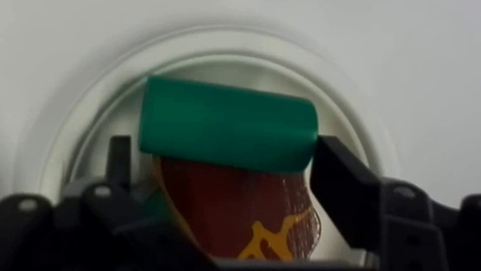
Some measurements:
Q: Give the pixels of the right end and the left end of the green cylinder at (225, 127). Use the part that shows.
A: (316, 142) and (140, 114)
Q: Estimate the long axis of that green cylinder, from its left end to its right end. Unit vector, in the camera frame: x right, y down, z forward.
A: [0.97, 0.15, 0.18]
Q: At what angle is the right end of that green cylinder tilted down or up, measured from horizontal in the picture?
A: Down by 9 deg
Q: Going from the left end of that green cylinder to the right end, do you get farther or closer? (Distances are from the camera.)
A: Farther
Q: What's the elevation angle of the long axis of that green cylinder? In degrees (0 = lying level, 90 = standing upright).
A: 10 deg
